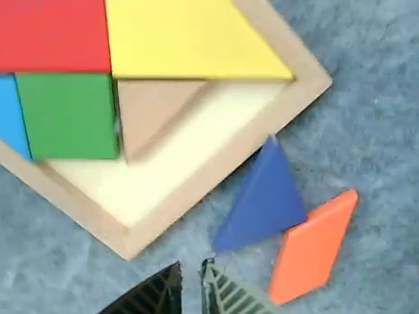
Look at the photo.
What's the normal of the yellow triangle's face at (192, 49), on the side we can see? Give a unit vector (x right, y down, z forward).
[0.01, 0.33, -0.94]
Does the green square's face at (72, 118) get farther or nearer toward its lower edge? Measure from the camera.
Farther
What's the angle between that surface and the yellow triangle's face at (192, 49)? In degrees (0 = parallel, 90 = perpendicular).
1°
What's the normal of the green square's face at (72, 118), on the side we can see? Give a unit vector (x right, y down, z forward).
[-0.01, 0.35, -0.94]
